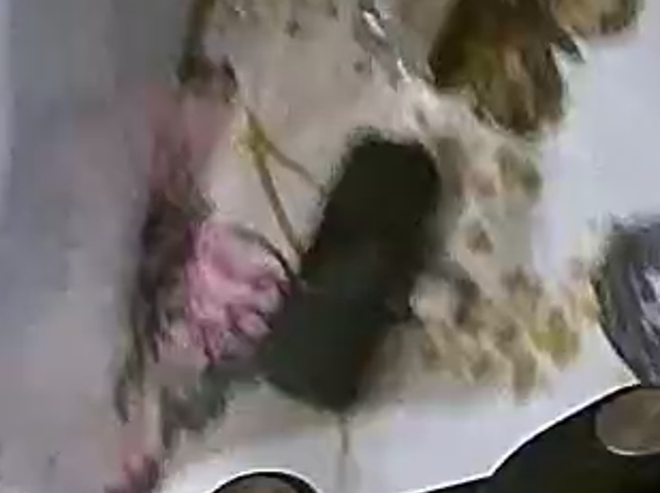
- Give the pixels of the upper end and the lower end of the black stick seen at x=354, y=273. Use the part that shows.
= x=415, y=139 and x=297, y=407
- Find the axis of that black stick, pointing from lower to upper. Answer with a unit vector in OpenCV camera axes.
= x=0.44, y=-0.87, z=0.19
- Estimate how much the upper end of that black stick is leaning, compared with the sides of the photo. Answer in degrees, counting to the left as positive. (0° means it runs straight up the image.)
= -24
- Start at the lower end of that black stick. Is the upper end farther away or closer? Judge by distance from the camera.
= Farther away
